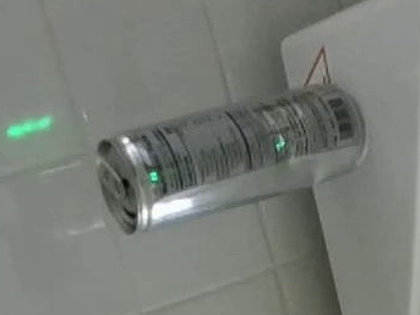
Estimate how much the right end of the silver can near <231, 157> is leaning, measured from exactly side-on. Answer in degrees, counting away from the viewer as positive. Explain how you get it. Ends: right <362, 117>; left <102, 196>
Axis, left to right (right, down, forward): (0.87, -0.26, 0.43)
Result: 27
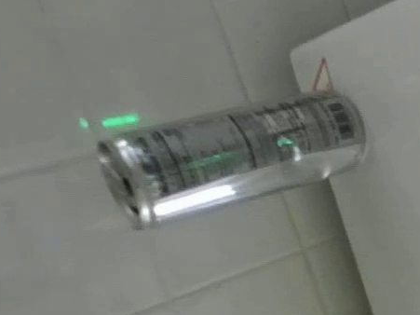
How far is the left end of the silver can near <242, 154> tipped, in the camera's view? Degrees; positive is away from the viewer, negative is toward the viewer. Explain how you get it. Ends: left <109, 188>; right <362, 123>
Axis, right to left (right, down, forward): (-0.91, 0.28, -0.31)
Result: -21
